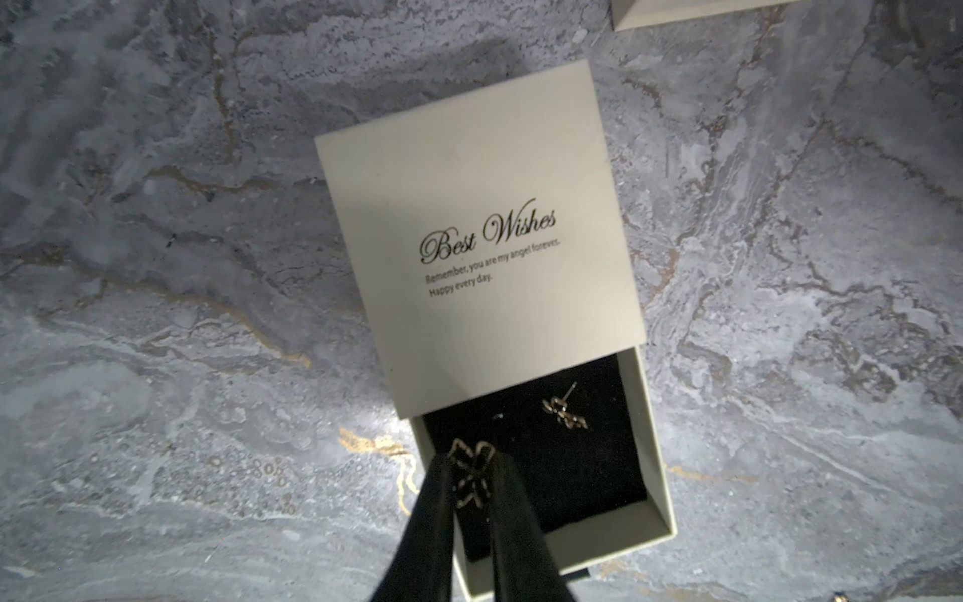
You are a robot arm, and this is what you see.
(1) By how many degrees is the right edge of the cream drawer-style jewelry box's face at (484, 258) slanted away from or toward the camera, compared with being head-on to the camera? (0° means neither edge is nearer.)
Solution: Away by 5 degrees.
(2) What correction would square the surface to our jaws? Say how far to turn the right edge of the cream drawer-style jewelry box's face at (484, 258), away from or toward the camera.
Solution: Turn it toward the camera by 3 degrees.
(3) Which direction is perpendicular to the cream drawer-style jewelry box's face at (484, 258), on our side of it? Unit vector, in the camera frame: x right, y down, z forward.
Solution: [0.08, 0.14, -0.99]
